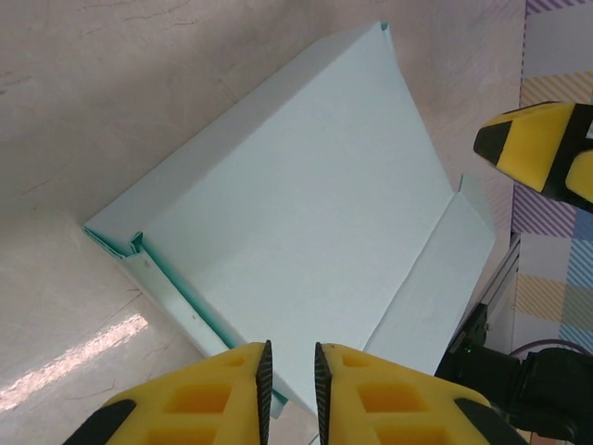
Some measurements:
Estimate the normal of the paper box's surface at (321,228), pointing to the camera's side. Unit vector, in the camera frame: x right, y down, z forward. (0.62, -0.01, -0.78)
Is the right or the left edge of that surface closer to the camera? left
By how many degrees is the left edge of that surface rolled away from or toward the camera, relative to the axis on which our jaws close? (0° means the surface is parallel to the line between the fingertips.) 38 degrees toward
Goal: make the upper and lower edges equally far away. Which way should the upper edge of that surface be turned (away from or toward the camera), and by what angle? 0 degrees
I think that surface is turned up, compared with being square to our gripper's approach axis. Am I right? yes
